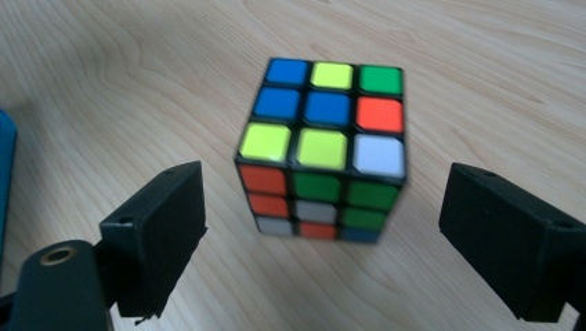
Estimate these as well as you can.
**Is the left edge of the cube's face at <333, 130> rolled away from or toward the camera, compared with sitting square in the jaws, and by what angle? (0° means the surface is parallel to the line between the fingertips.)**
Away from the camera by 3°

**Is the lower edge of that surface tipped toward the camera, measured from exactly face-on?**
Yes

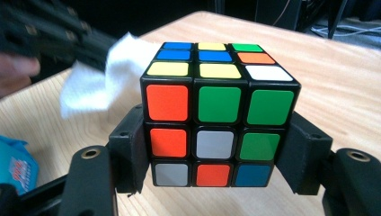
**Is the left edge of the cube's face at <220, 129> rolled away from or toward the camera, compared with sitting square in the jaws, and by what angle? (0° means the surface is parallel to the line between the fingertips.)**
Away from the camera by 1°

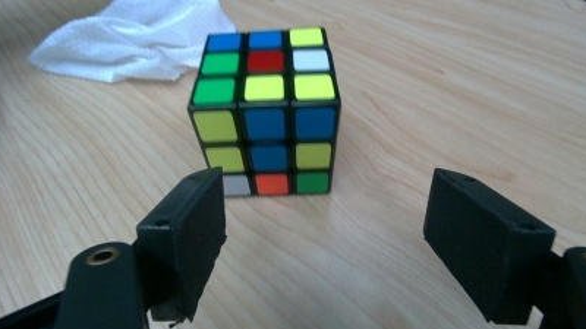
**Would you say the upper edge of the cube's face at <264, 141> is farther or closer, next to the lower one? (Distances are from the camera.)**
Closer

